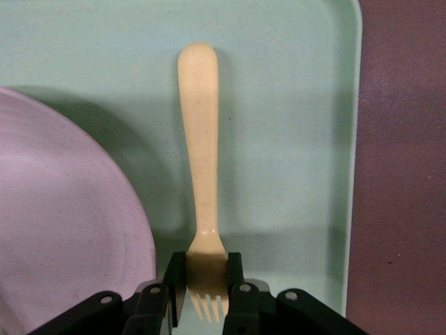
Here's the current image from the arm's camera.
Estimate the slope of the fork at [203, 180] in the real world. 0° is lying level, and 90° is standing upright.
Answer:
4 degrees.
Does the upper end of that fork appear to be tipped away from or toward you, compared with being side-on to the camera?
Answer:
Toward me.
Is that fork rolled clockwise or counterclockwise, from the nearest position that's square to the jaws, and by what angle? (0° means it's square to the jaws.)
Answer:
1 degree counterclockwise.
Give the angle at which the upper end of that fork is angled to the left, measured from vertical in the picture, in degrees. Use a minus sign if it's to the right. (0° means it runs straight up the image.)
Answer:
3
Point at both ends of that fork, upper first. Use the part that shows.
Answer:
[197, 42] and [210, 322]
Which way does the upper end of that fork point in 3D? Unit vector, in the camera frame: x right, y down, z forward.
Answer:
x=-0.04, y=-0.99, z=-0.13
